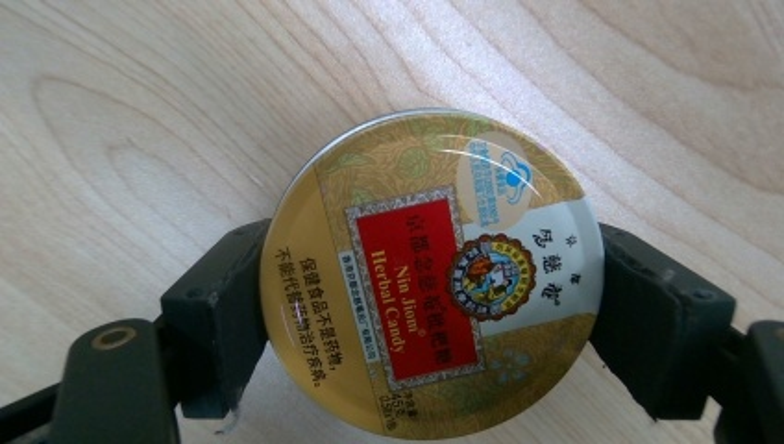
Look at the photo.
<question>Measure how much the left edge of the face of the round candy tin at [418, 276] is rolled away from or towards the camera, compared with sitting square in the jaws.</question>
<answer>2 degrees towards.</answer>
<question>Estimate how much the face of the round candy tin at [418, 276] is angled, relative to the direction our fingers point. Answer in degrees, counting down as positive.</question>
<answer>-5</answer>
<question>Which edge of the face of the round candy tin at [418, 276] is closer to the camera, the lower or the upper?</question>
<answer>Upper.</answer>
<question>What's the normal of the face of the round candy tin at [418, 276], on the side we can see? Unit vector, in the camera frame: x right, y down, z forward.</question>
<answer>[0.05, 0.23, -0.97]</answer>
